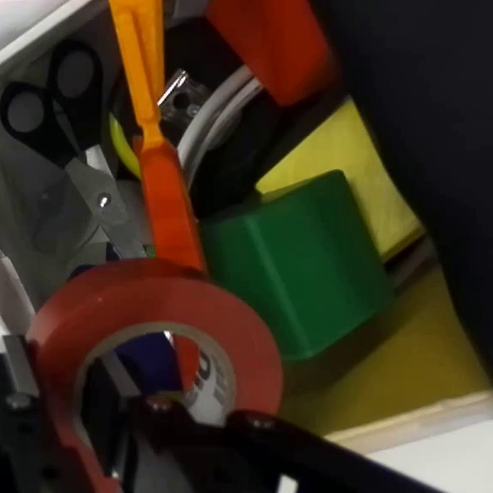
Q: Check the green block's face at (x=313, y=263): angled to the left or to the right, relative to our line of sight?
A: To the right.
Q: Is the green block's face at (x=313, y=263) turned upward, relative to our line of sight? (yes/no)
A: Yes.
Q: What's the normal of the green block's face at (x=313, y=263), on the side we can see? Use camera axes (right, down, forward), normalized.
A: x=0.70, y=-0.19, z=-0.68
